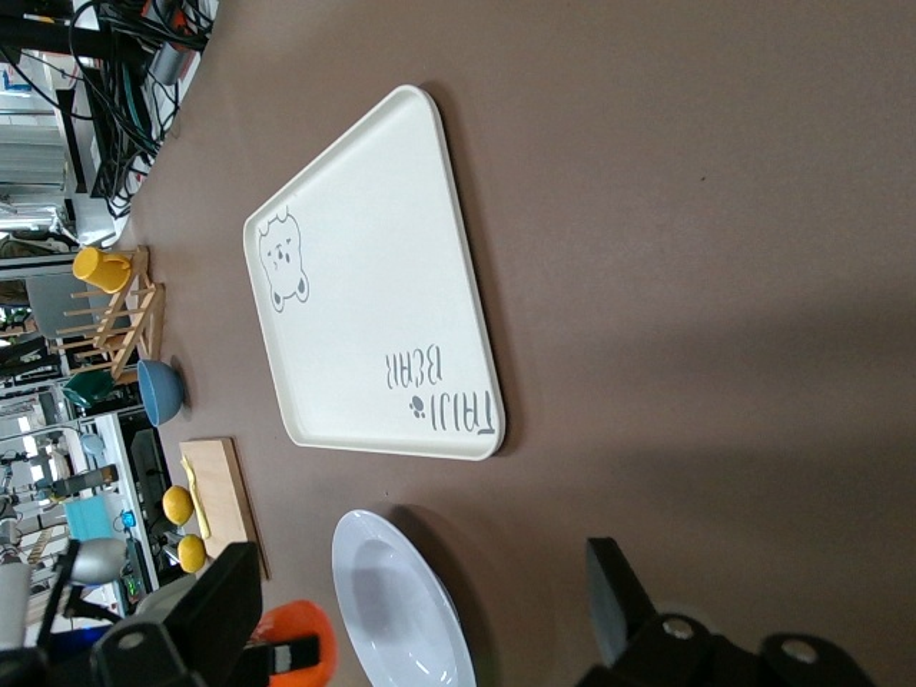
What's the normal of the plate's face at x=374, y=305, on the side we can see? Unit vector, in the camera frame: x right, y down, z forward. (-0.76, 0.19, -0.63)
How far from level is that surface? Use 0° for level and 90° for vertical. 0°.
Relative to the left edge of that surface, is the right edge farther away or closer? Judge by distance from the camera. Closer.
